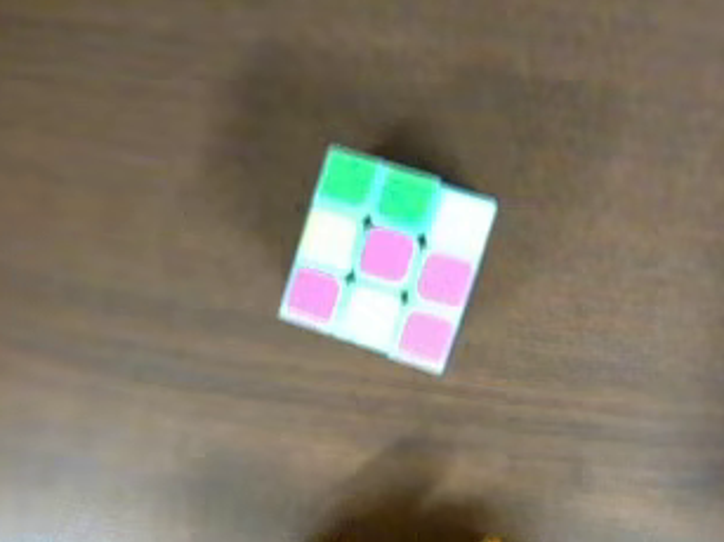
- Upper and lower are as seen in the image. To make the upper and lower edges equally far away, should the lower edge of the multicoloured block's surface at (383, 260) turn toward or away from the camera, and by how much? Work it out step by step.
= Normal (right, down, forward): [-0.12, 0.03, -0.99]
Result: turn it 1° toward the camera
